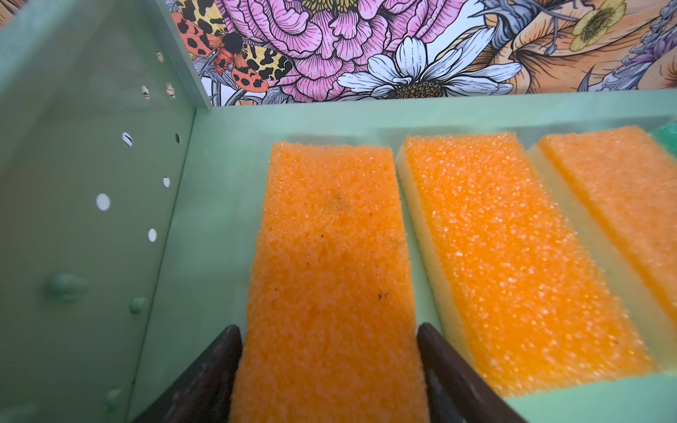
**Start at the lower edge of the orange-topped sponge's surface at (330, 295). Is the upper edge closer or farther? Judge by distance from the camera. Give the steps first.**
Normal (right, down, forward): x=0.11, y=-0.53, z=-0.84
Result: Farther.

